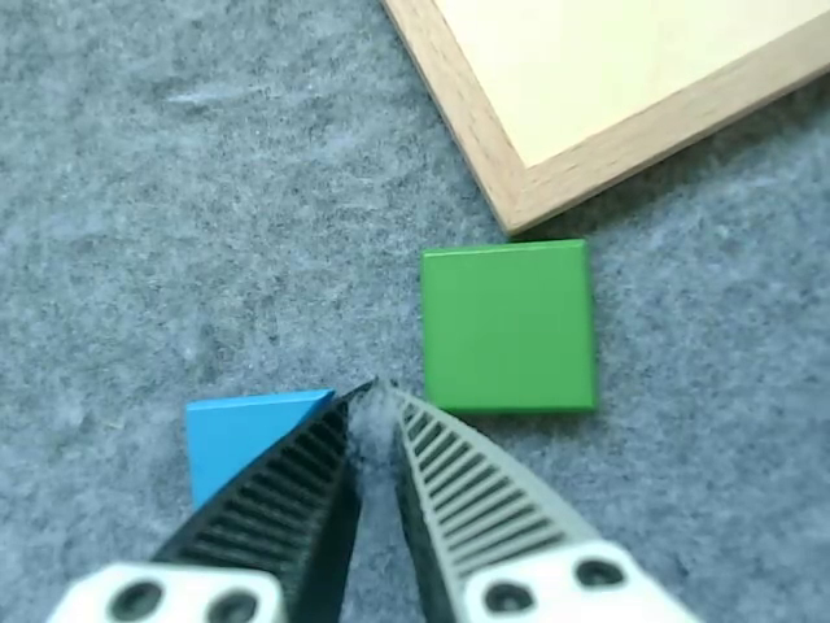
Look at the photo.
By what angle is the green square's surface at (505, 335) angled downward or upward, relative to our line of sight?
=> Upward by 2 deg
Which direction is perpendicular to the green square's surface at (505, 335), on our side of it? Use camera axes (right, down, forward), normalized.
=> (-0.18, -0.07, -0.98)
